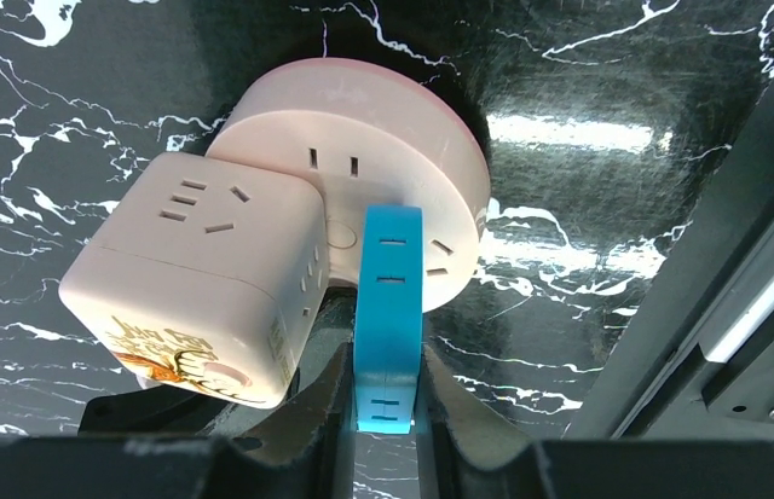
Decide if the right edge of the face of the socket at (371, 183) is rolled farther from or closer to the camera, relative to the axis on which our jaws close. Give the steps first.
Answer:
Normal (right, down, forward): x=-0.20, y=0.70, z=-0.68
Line between the fingertips: x=1.00, y=-0.01, z=-0.01
Result: Closer to the camera.
